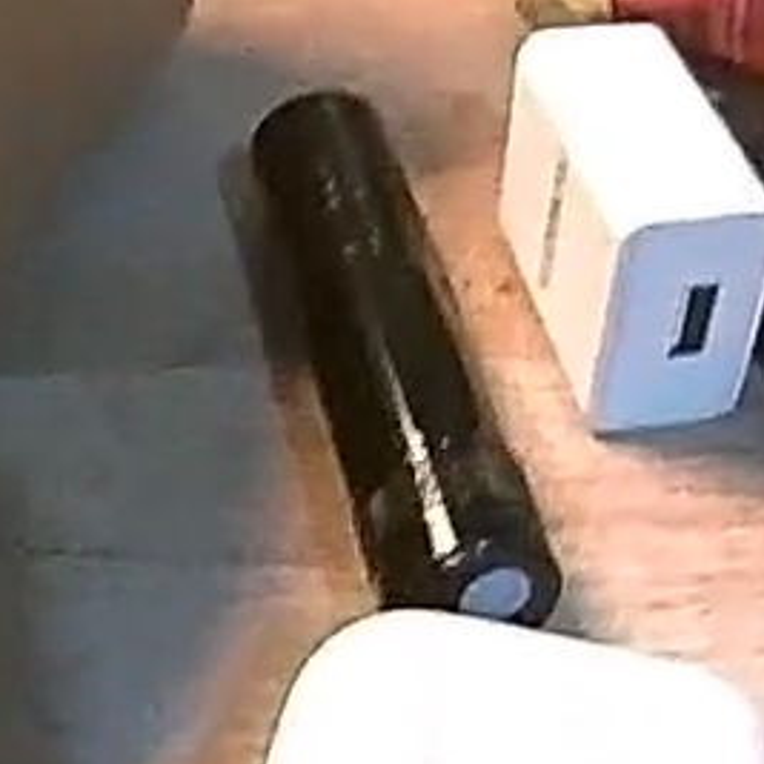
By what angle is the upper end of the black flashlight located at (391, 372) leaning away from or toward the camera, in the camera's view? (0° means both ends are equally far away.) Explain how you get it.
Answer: Ends: upper (288, 97); lower (488, 648)
Axis, lower to upper (right, down, forward): (-0.24, -0.67, 0.70)
Result: 46° away from the camera
